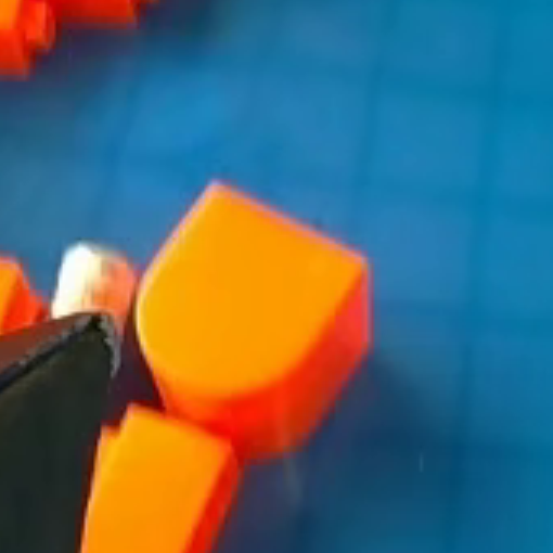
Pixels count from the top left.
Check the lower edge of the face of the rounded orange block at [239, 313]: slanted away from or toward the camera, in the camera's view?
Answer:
Toward the camera
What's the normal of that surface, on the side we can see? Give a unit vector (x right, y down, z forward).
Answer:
(-0.07, -0.42, -0.90)
